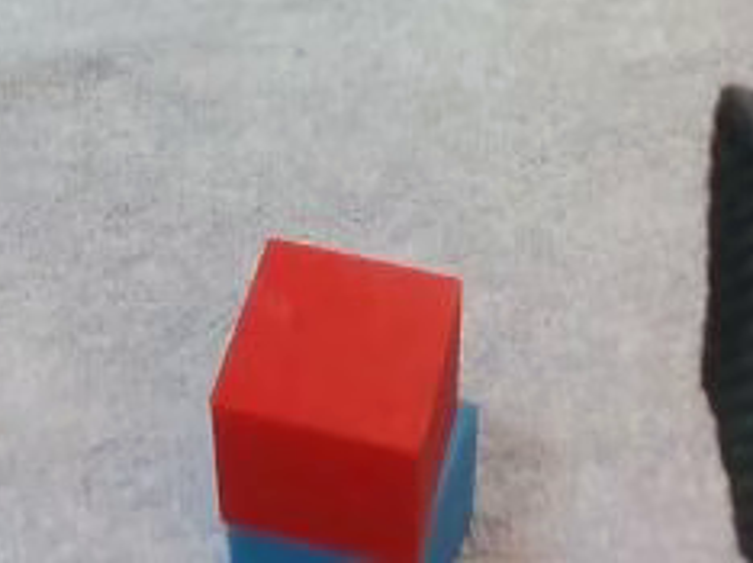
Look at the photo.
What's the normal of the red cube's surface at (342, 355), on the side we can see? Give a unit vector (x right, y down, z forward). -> (0.01, -0.63, -0.78)
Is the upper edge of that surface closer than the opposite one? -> Nope.
